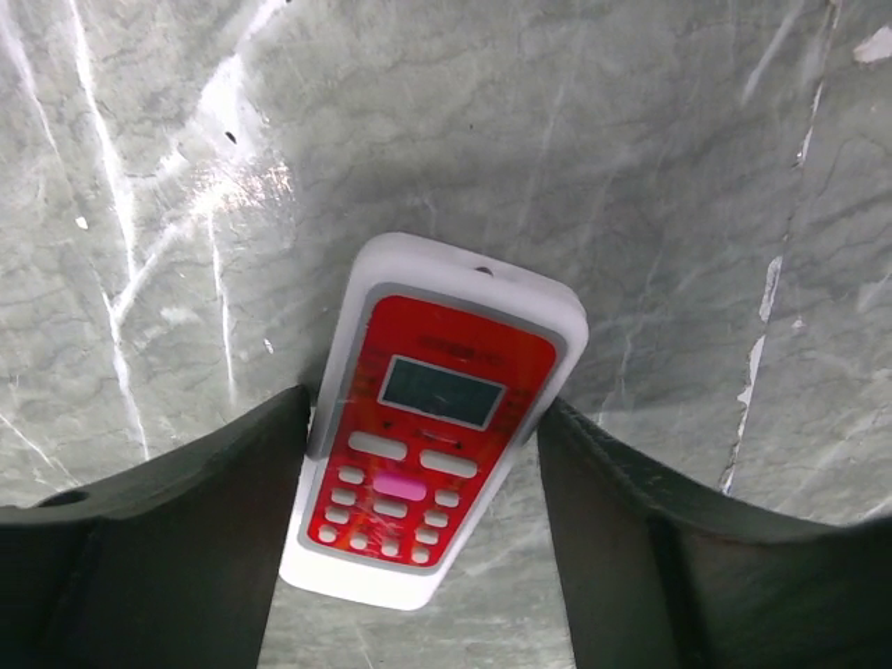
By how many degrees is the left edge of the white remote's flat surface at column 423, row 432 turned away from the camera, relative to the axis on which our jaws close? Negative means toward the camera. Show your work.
Normal (right, down, forward): [-0.03, 0.59, -0.81]
Line between the fingertips: [1.00, 0.01, 0.00]
Result: 1
